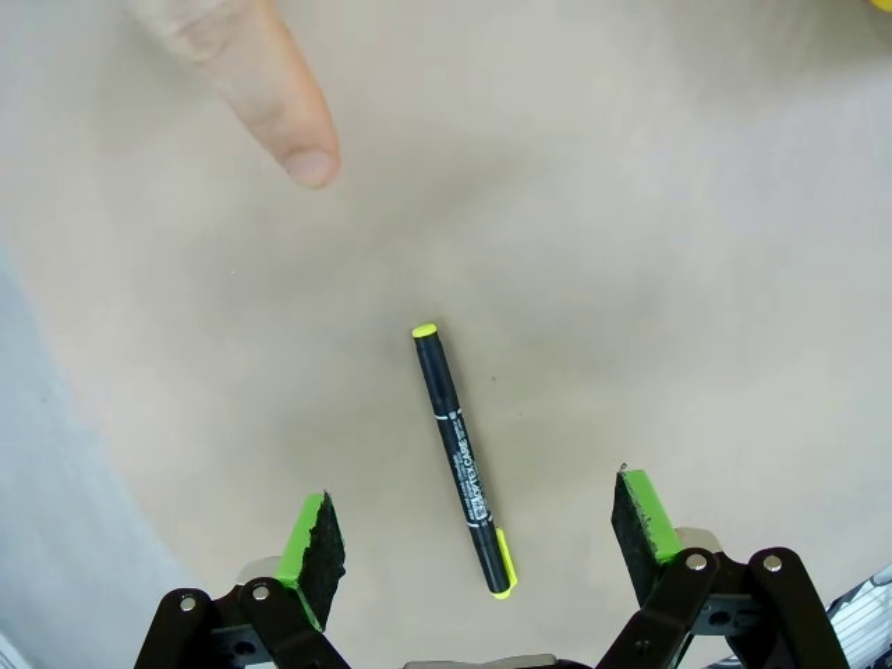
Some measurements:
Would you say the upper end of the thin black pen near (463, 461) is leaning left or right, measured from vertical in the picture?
left
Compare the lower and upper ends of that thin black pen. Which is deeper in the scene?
lower
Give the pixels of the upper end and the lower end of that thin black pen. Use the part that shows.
(421, 325) and (506, 597)
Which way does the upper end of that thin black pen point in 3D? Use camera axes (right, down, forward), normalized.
(-0.27, -0.93, -0.25)
